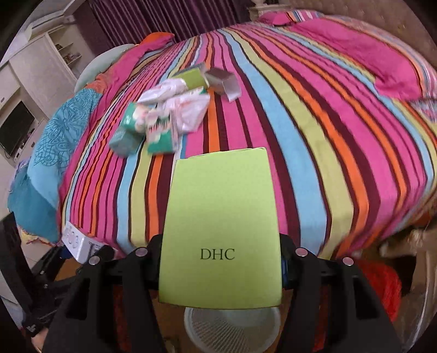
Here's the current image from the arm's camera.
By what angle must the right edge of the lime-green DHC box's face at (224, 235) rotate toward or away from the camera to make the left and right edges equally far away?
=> Turn it 8° away from the camera.
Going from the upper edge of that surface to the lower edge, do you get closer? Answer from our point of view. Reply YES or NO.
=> YES
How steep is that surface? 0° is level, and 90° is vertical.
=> 9°.
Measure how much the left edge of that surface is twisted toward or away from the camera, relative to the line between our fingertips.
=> 8° away from the camera.
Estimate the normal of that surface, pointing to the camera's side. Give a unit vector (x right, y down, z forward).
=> (-0.16, -0.53, -0.83)
